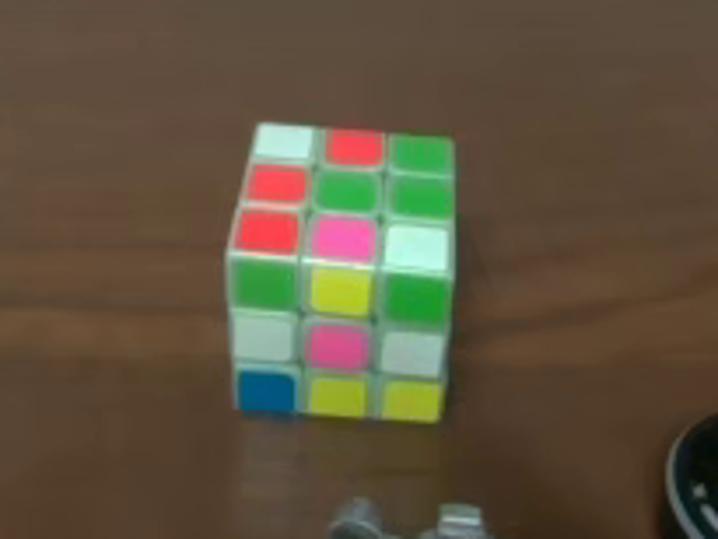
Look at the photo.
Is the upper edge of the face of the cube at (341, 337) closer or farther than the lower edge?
Closer
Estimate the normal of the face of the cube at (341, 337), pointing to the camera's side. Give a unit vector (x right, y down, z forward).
[-0.05, 0.70, -0.71]
